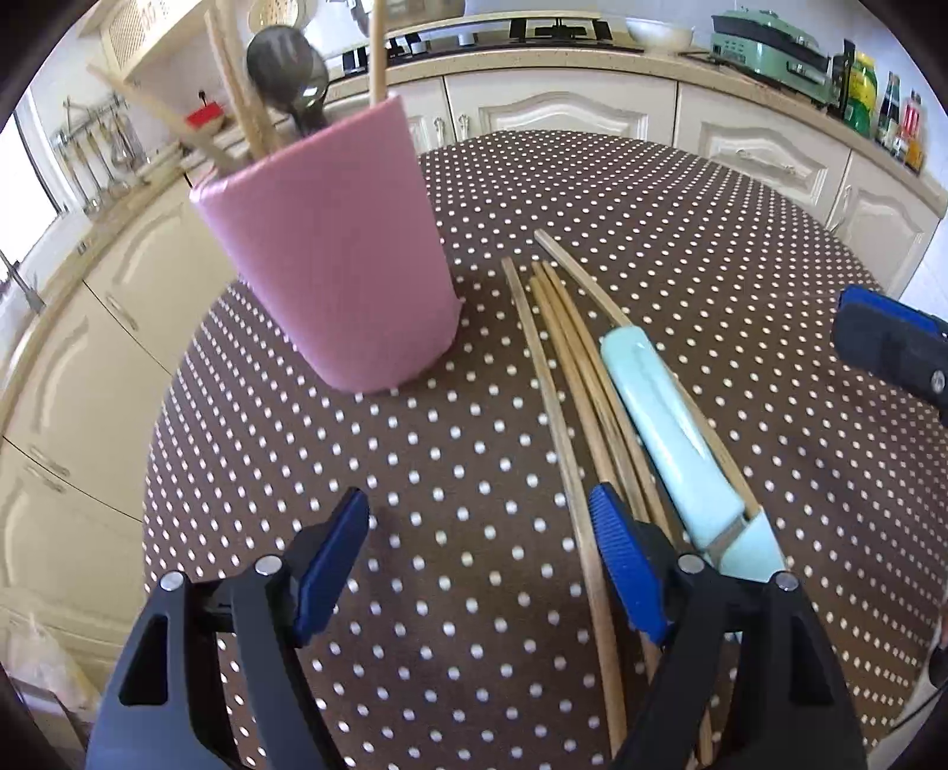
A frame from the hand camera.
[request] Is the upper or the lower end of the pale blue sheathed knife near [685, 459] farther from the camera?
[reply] Upper.
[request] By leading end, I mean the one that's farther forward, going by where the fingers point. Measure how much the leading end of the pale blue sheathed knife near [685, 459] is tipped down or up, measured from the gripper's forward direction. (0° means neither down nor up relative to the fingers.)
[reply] 40° up.
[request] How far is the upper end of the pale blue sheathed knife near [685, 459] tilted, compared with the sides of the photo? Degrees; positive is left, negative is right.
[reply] 27
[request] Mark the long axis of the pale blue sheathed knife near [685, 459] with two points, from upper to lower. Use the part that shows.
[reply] [609, 331] and [743, 594]
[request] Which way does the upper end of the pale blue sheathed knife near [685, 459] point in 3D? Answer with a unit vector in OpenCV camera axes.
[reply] x=-0.27, y=-0.78, z=0.57
